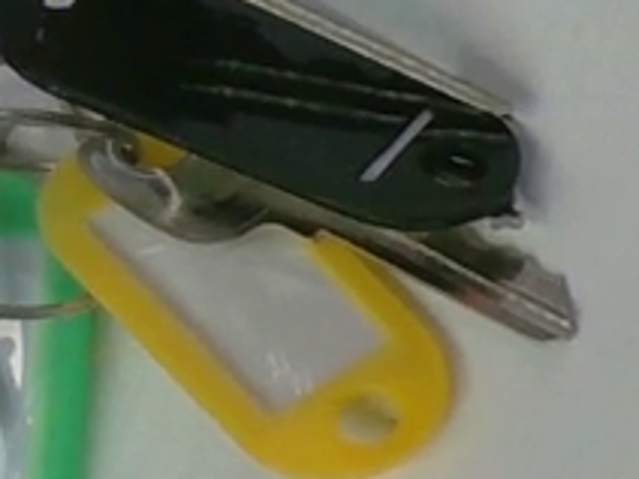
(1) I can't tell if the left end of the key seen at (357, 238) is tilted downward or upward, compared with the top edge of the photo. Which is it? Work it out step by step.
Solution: Ends: left (76, 162); right (585, 300)
Result: up
